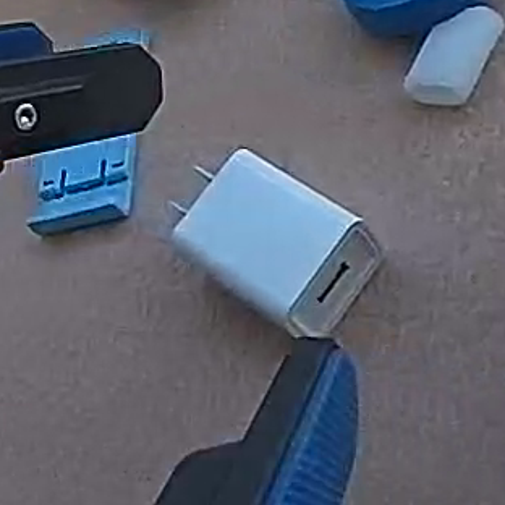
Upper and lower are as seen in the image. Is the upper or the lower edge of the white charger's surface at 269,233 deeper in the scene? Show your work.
Normal (right, down, forward): [-0.46, -0.42, -0.79]
Result: the upper edge

